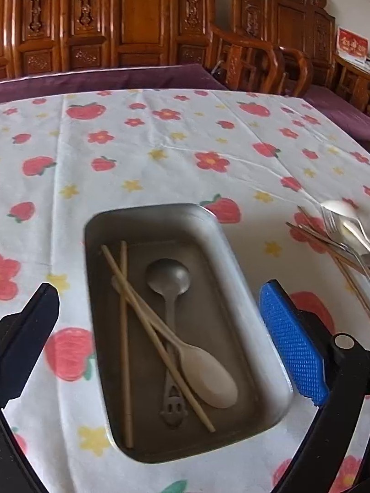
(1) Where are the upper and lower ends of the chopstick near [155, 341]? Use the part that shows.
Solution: [103, 244] and [213, 432]
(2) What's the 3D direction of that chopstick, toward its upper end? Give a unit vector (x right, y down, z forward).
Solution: [-0.52, -0.76, 0.38]
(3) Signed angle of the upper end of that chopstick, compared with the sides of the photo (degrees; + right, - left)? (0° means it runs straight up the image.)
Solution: -30
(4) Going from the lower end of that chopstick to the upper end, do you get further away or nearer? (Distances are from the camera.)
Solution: further away
